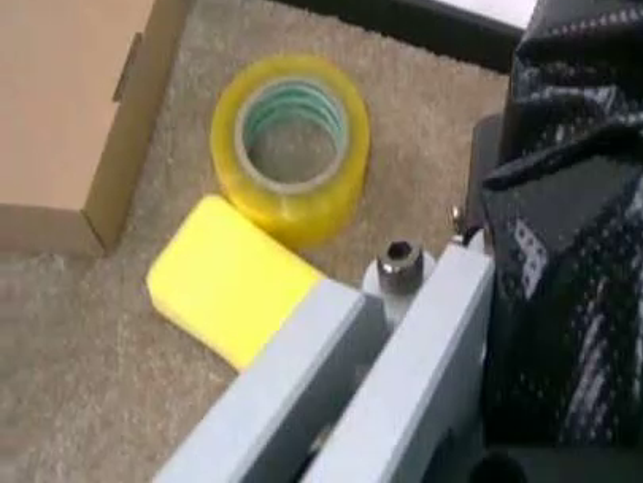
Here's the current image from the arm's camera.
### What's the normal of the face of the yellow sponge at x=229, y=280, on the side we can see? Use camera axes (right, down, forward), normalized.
x=-0.08, y=-0.38, z=-0.92

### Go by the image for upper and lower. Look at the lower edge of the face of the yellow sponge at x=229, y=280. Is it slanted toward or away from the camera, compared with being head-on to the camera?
toward the camera

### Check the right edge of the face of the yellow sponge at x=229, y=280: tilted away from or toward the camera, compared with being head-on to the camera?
toward the camera

